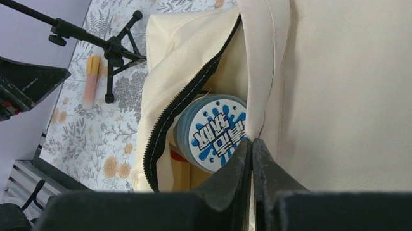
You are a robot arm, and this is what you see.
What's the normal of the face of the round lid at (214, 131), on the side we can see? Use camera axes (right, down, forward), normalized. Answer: (0.29, 0.01, -0.96)
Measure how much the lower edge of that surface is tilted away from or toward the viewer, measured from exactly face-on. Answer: Away from the viewer by 4 deg
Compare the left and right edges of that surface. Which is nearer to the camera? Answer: The left edge
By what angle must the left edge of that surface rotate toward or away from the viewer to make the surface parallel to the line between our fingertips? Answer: Turn it away from the viewer by 27 deg
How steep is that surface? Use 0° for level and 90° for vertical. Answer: 55 deg
